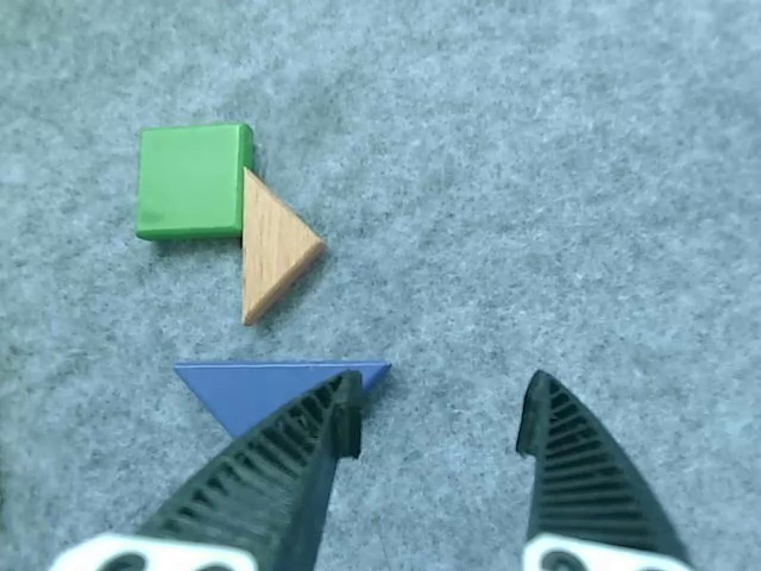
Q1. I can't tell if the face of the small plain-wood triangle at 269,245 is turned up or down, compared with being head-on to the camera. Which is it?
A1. Up

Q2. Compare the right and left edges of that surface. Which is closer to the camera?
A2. Right

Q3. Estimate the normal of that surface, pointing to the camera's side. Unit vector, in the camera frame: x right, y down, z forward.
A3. x=-0.17, y=-0.11, z=-0.98

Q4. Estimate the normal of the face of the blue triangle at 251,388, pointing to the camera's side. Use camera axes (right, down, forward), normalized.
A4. x=-0.18, y=-0.09, z=-0.98

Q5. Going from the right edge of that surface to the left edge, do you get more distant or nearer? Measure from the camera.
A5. More distant

